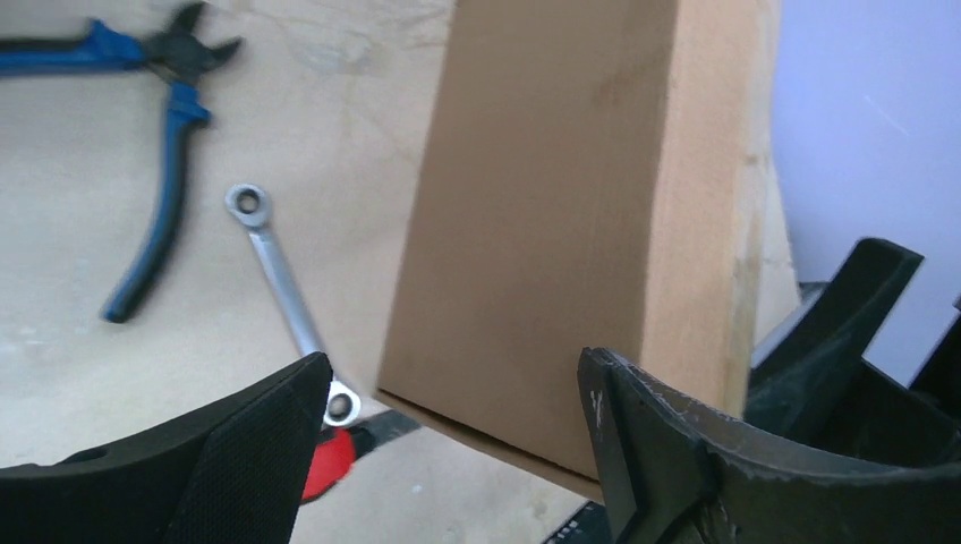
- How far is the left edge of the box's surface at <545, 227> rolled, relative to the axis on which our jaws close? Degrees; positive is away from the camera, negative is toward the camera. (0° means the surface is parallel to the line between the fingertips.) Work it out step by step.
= Normal (right, down, forward): x=-0.80, y=-0.22, z=-0.57
Line between the fingertips: x=1.00, y=0.01, z=0.00
Result: 53
